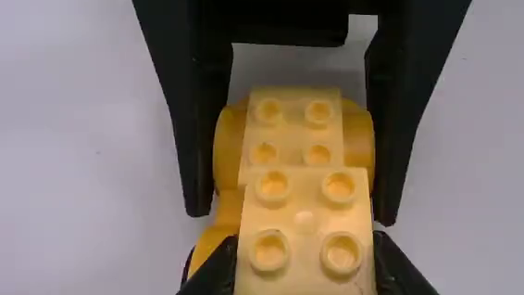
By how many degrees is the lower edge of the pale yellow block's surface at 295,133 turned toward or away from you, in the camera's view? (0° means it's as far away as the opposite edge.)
26 degrees toward
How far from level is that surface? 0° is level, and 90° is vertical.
7 degrees
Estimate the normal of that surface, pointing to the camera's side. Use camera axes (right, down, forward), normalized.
(-0.11, -0.40, -0.91)
